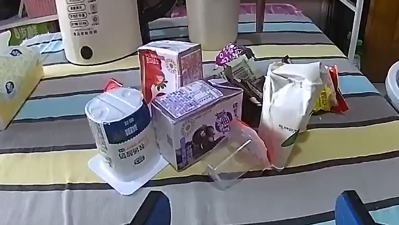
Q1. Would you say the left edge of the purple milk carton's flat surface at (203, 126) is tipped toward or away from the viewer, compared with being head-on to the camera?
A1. toward

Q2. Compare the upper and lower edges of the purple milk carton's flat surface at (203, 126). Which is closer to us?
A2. upper

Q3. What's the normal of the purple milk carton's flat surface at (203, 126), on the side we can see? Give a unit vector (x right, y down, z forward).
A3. x=0.63, y=0.42, z=-0.66

